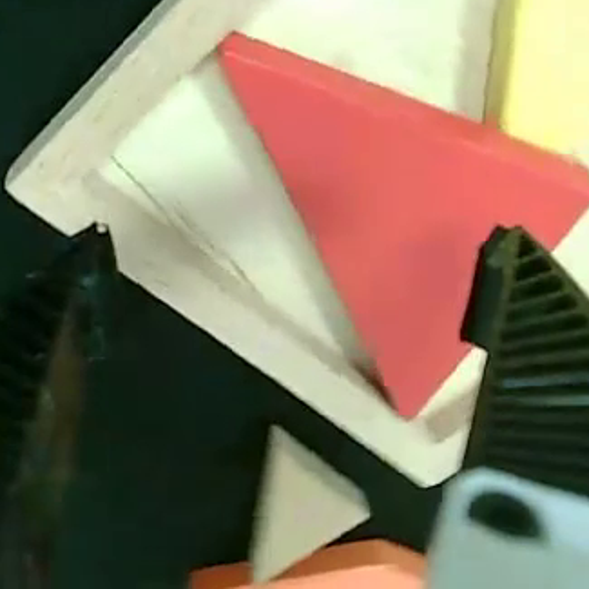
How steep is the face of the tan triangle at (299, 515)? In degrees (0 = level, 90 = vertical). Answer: 8°
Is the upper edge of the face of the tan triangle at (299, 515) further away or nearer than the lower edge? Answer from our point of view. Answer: nearer
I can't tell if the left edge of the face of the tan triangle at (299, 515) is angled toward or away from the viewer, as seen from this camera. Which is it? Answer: toward
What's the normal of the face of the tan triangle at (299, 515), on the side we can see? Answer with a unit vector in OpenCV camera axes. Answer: [0.28, 0.51, -0.81]
